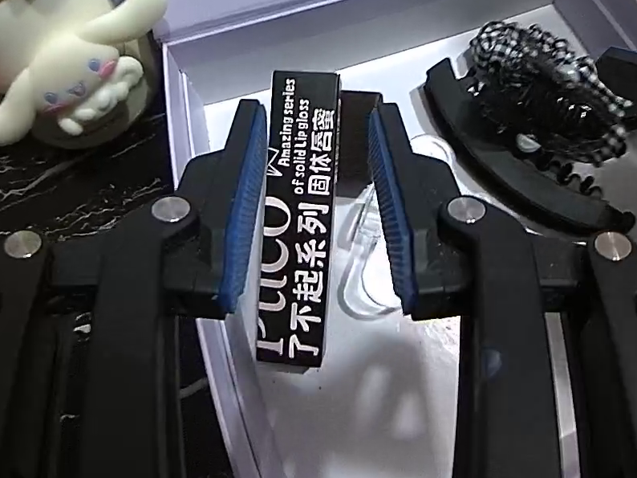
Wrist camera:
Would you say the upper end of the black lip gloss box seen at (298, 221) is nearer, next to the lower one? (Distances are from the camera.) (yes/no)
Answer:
yes
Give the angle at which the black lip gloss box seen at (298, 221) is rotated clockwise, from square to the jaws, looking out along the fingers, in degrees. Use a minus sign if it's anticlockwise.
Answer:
3
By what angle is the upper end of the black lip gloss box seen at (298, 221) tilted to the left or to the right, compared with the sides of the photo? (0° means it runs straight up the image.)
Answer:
right by 3 degrees
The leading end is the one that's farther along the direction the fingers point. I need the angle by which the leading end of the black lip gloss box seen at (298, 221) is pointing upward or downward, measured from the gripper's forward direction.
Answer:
up by 57 degrees
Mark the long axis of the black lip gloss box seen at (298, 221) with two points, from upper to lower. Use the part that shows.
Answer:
(306, 71) and (290, 369)
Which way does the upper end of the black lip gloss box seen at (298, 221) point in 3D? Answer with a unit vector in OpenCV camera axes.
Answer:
(0.05, -0.98, -0.19)
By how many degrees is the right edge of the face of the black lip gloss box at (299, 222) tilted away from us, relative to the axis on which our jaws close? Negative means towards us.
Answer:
-6
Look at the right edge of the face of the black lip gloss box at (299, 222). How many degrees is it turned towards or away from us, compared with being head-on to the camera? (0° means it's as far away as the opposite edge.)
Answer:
towards by 7 degrees
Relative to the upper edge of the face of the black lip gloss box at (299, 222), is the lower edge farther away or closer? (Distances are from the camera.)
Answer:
farther away
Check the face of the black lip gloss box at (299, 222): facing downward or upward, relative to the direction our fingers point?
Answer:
up
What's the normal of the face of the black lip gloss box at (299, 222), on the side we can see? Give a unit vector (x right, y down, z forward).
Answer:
(-0.08, 0.18, -0.98)
